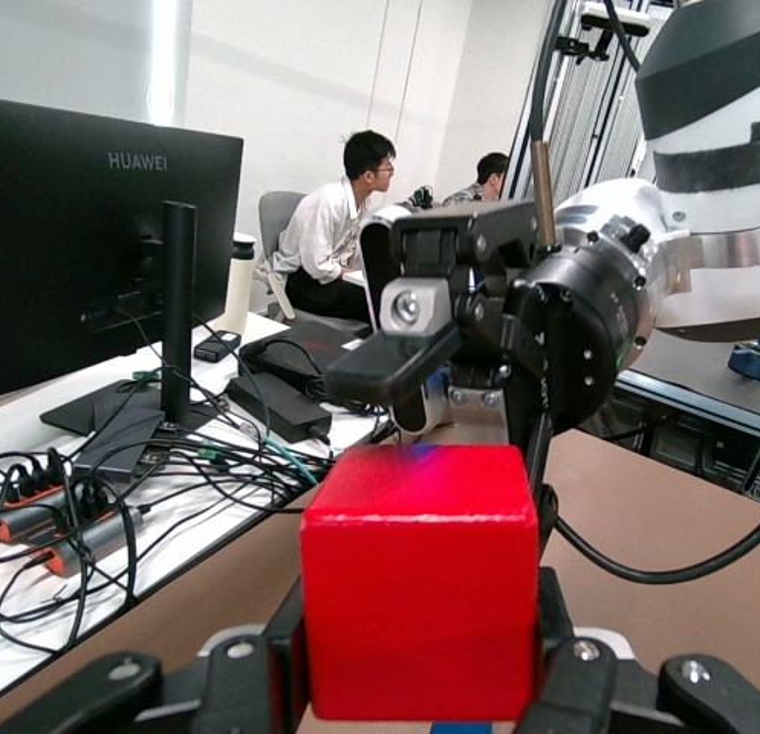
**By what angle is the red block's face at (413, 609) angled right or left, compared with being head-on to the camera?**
left by 5 degrees

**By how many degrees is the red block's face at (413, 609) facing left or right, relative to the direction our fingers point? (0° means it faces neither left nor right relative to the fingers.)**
0 degrees

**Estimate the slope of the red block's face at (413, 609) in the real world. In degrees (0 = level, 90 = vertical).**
79 degrees

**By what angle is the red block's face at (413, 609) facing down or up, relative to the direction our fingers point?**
down by 3 degrees

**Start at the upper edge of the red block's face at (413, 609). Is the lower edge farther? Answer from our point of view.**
yep

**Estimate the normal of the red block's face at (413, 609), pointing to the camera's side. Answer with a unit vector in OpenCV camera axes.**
[-0.13, 0.12, -0.98]

